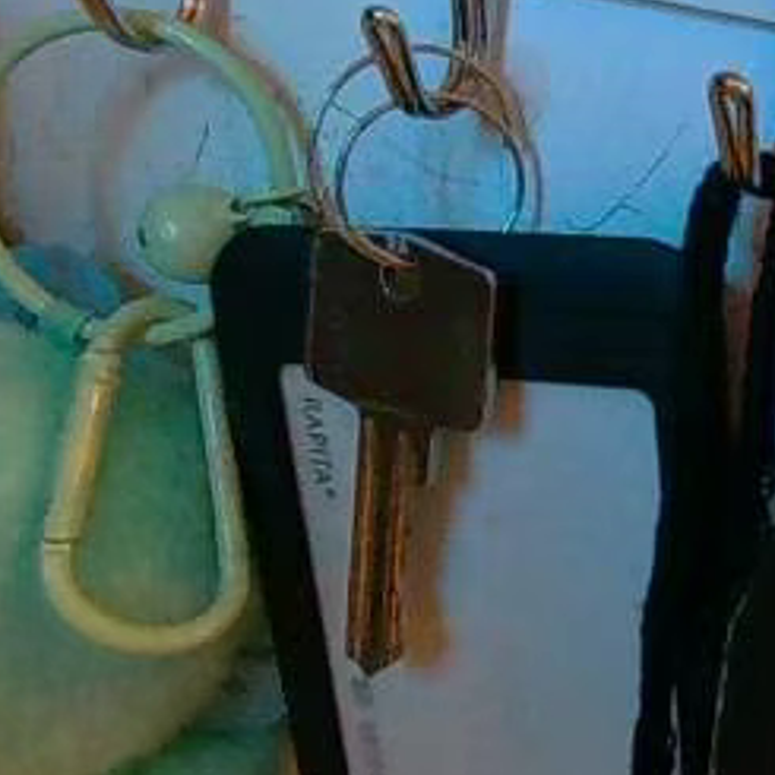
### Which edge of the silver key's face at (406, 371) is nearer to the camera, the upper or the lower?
upper

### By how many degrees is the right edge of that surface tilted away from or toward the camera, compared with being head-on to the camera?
37 degrees toward

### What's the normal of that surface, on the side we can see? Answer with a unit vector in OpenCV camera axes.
[-0.60, 0.22, -0.77]

